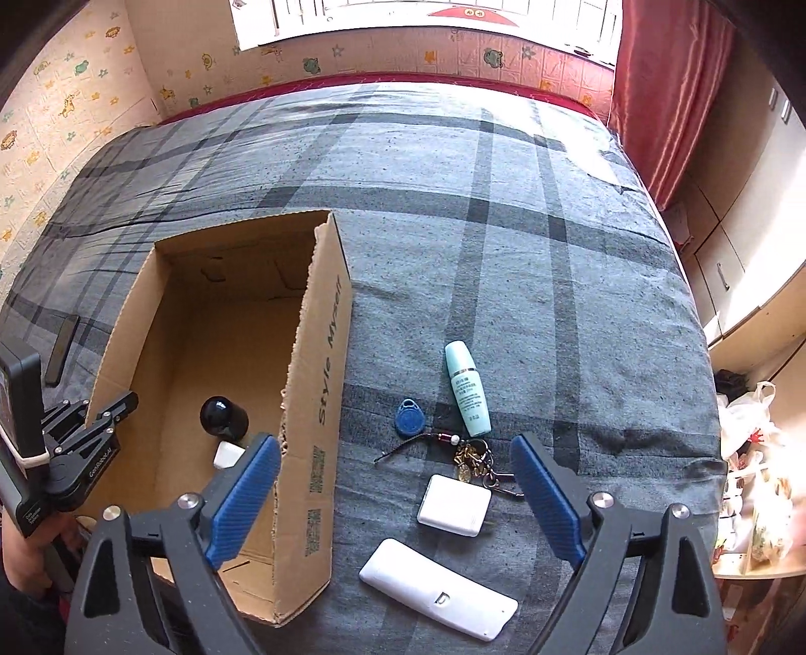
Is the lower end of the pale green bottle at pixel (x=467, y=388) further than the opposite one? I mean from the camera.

no

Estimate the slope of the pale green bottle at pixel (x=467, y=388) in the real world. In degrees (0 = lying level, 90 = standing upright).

1°

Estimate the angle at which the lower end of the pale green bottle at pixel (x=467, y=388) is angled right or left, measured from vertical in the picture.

19° right

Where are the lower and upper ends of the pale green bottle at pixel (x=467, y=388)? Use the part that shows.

(x=483, y=435) and (x=451, y=342)

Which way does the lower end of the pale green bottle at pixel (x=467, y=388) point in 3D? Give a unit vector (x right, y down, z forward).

(0.24, 0.83, -0.51)

